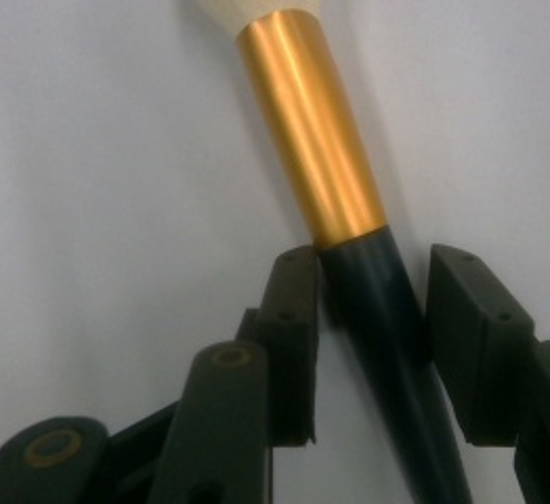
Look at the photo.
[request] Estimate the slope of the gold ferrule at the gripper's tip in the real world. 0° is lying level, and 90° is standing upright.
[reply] 0 degrees.
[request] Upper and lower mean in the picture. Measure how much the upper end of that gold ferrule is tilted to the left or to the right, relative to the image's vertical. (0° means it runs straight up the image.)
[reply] 18 degrees left.
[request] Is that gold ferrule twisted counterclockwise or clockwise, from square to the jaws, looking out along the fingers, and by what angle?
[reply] 19 degrees CCW.
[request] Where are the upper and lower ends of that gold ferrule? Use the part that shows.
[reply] <275, 12> and <350, 239>
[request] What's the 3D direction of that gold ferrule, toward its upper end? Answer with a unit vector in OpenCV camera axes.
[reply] x=-0.32, y=-0.95, z=-0.03
